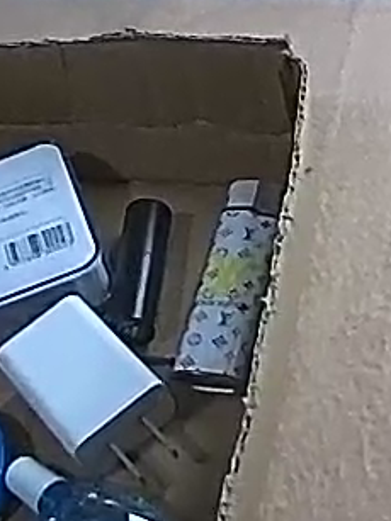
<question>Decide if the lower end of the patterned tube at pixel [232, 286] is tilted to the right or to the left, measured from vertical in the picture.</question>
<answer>Left</answer>
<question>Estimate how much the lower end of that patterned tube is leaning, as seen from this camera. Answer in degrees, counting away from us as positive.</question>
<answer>-35</answer>
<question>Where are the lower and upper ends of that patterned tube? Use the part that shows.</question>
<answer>[206, 389] and [258, 182]</answer>
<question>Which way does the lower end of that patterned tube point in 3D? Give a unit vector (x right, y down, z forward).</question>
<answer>x=-0.22, y=0.79, z=-0.58</answer>
